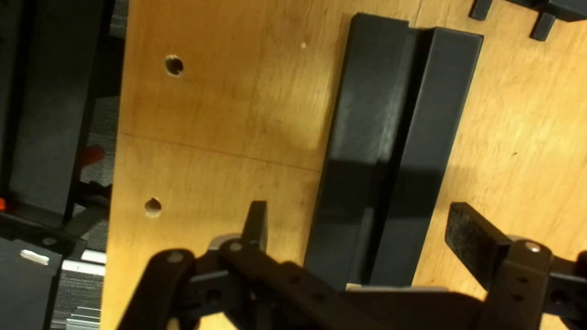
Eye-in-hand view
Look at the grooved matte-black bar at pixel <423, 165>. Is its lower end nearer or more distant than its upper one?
more distant
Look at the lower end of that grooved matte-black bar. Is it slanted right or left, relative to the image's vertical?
left
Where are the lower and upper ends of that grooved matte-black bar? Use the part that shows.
<387, 290> and <462, 30>
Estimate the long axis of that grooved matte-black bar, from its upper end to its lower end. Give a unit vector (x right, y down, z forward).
[-0.18, 0.95, 0.25]
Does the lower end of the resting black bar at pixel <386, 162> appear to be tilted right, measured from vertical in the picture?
nope
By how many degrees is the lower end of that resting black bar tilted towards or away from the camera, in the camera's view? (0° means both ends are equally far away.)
13° away from the camera
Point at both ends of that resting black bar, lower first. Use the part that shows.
<354, 294> and <421, 21>
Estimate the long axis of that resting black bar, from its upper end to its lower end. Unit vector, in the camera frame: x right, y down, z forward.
[-0.16, 0.95, 0.25]
